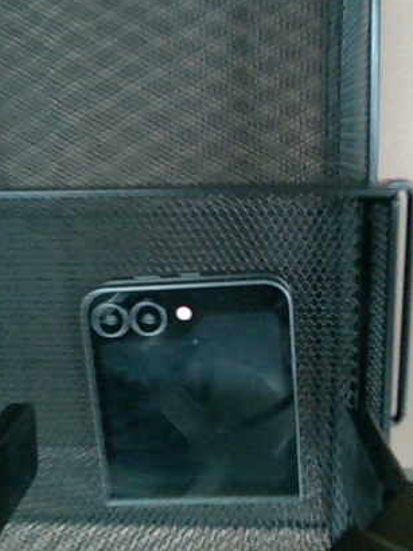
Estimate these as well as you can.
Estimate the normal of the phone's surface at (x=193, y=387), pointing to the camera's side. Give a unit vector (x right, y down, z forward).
x=-0.08, y=0.27, z=-0.96
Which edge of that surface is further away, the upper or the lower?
The lower edge
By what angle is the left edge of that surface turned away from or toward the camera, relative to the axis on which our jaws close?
Away from the camera by 3 degrees
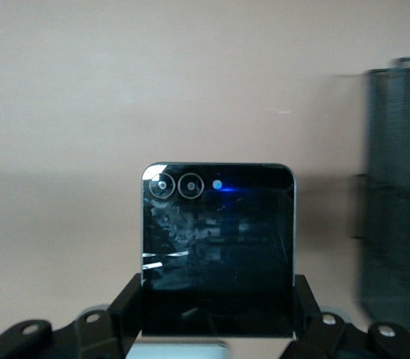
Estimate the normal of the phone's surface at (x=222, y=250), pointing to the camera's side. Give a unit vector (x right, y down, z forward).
x=-0.13, y=-0.02, z=-0.99
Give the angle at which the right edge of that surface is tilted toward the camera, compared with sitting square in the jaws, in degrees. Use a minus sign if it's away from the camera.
1
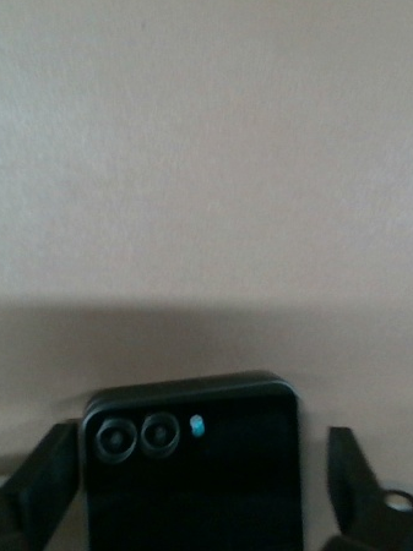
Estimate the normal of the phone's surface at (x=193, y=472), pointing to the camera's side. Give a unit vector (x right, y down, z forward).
x=0.14, y=0.01, z=-0.99
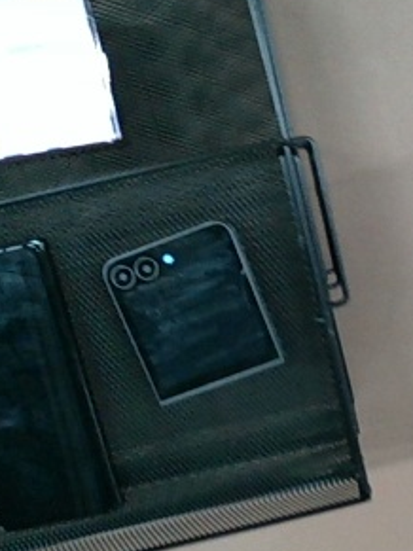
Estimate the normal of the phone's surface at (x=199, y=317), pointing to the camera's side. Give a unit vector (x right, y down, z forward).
x=-0.12, y=0.21, z=-0.97
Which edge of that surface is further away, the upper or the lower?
The lower edge
